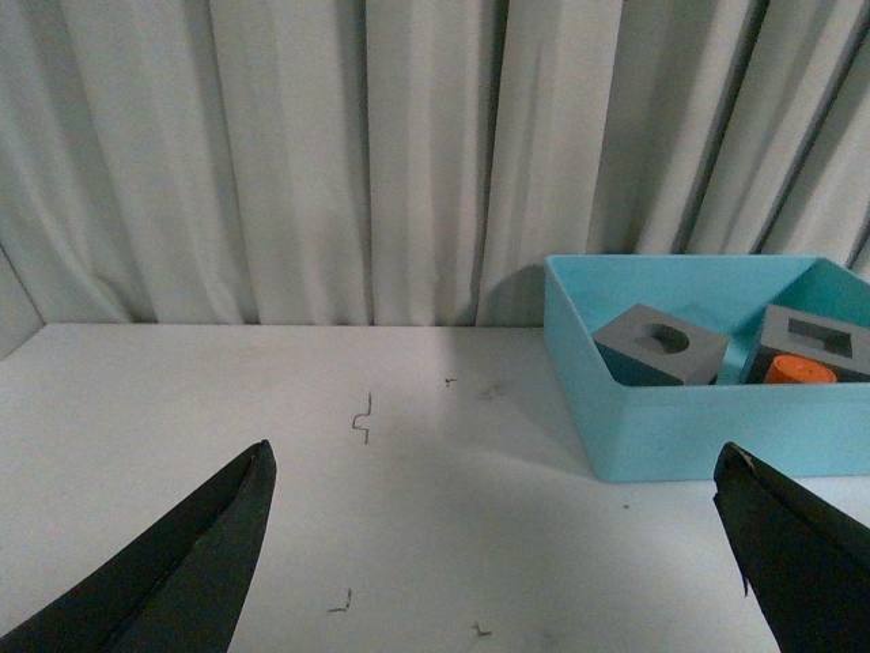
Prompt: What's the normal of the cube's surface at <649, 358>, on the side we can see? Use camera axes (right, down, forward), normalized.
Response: x=0.02, y=-0.84, z=-0.55

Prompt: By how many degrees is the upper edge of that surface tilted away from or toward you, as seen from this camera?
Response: away by 56 deg

